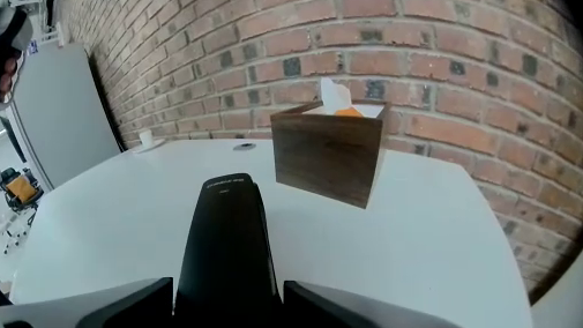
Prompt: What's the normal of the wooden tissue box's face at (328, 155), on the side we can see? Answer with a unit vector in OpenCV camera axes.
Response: [-0.46, 0.39, -0.80]

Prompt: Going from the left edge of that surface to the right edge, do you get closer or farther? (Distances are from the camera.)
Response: Closer.

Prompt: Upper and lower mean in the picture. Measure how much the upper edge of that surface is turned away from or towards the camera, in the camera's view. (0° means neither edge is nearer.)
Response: 22 deg towards the camera.

